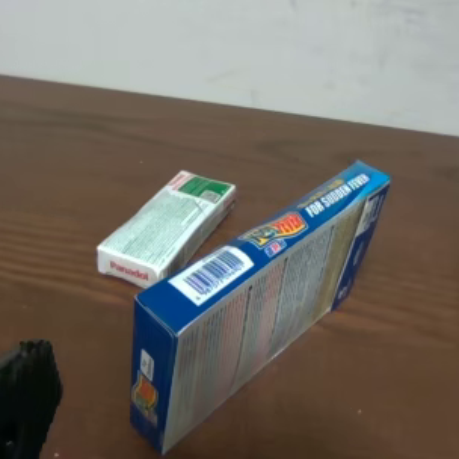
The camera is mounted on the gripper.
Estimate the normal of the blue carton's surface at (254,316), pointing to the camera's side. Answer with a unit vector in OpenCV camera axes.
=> [0.71, 0.51, -0.49]
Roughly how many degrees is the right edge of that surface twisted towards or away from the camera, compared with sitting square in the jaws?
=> away by 49 deg
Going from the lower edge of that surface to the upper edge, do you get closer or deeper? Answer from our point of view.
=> closer
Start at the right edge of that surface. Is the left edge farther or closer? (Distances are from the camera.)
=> closer
